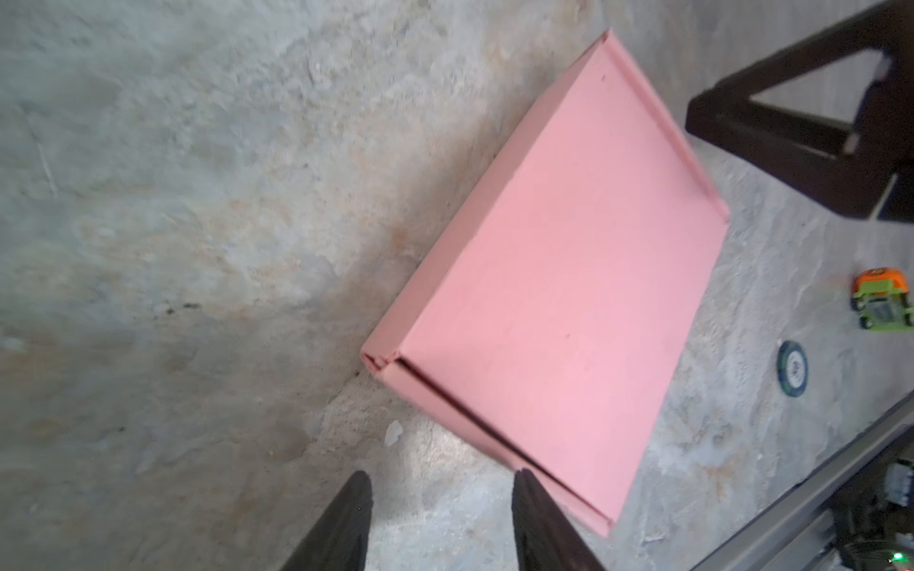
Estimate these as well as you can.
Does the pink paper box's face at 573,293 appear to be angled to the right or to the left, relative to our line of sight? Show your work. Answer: Normal (right, down, forward): [0.44, -0.13, -0.89]
Result: to the right
